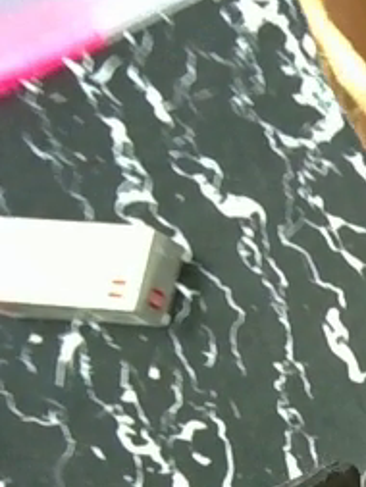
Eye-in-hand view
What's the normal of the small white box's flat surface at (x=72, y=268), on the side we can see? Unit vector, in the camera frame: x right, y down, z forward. [-0.54, -0.33, -0.77]
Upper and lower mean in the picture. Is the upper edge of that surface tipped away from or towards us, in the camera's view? Away.
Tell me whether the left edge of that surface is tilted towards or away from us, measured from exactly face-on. Away.
